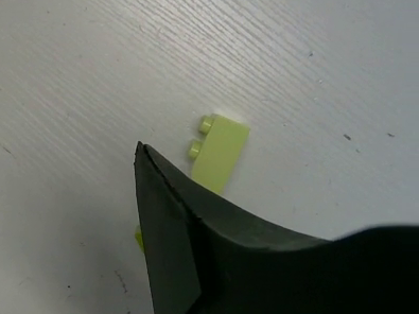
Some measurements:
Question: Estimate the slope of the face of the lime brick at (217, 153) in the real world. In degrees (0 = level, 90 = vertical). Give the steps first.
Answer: Normal (right, down, forward): (0.05, 0.11, -0.99)
Up: (0.07, 0.12, -0.99)
Result: 1°

